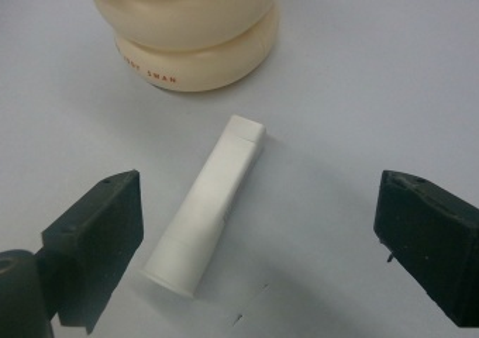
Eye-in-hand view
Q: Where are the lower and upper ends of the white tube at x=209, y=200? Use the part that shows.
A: x=165, y=287 and x=250, y=120
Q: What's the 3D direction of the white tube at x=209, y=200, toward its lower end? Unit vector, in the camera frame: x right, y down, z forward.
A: x=-0.41, y=0.83, z=-0.39
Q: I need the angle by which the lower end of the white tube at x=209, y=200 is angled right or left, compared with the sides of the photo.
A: left by 27°
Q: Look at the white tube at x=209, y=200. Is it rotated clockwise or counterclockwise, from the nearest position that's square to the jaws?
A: clockwise
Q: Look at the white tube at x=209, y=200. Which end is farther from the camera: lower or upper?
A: upper
